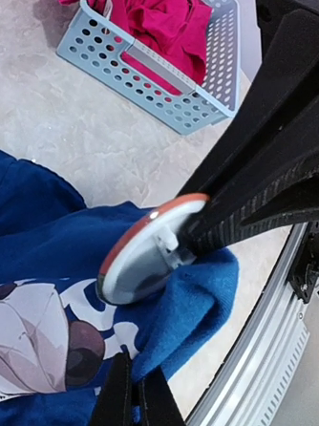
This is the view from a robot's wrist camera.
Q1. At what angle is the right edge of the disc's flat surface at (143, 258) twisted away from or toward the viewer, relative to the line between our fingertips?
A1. 29 degrees away

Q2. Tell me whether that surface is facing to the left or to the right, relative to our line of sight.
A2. right

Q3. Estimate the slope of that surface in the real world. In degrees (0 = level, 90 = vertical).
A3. 49 degrees

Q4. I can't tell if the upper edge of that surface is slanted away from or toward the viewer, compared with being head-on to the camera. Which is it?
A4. toward

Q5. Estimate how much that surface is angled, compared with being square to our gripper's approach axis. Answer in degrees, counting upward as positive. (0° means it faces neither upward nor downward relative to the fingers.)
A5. -13

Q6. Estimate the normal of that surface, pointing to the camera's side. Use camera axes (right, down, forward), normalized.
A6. (0.54, 0.58, -0.61)

